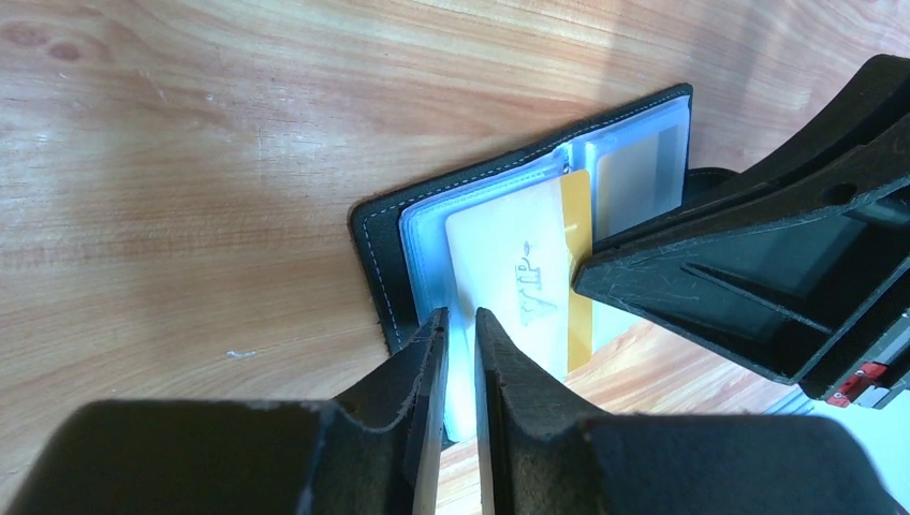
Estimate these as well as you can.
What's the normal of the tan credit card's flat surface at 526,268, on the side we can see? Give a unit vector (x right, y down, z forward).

x=0.47, y=0.31, z=-0.83

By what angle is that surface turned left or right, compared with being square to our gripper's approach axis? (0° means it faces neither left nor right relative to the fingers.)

Right by 32°.

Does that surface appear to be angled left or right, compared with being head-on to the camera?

Right.

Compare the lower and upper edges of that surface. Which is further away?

The lower edge.

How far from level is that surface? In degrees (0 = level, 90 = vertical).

8°.

